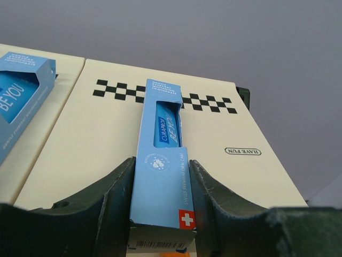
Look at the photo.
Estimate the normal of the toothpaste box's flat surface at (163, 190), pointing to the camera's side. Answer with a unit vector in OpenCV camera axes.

x=0.21, y=-0.78, z=-0.59

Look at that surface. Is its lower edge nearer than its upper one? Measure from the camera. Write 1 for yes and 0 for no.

1

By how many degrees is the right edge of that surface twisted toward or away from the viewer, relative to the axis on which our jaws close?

12° away from the viewer

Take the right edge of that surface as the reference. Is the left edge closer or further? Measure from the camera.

Closer

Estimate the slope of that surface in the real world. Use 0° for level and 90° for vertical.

3°

